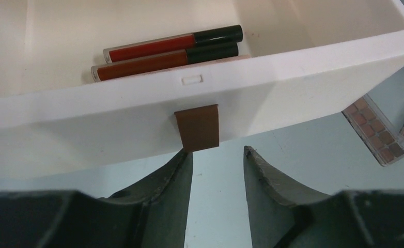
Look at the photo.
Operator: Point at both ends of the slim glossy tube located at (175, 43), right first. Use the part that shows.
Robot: (242, 31) and (104, 56)
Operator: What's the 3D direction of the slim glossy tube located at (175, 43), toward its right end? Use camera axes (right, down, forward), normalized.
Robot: [0.98, -0.21, 0.03]
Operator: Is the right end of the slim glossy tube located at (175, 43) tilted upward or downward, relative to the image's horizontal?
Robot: Up
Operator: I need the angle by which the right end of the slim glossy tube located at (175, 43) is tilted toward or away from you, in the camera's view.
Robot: 0 degrees
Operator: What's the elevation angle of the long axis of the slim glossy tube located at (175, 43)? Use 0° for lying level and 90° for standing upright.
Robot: 2 degrees
